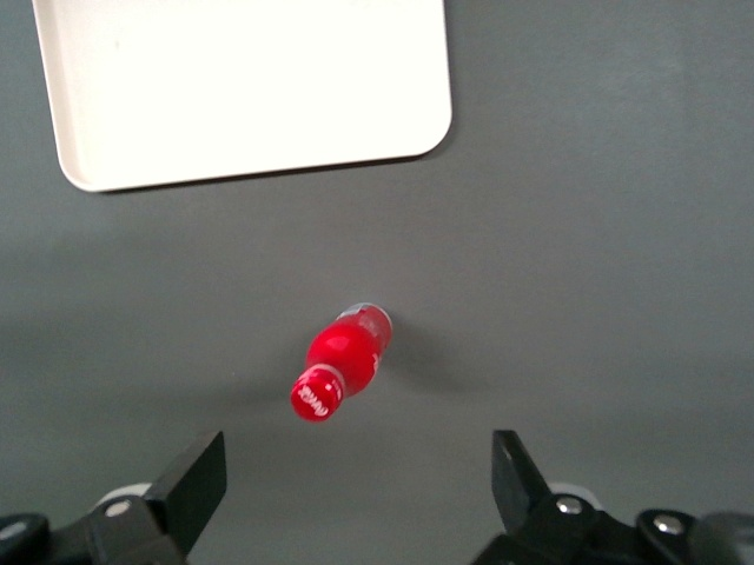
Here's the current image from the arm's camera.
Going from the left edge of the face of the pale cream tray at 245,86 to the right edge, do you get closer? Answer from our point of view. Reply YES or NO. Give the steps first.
Normal (right, down, forward): x=-0.12, y=0.09, z=-0.99
Result: YES
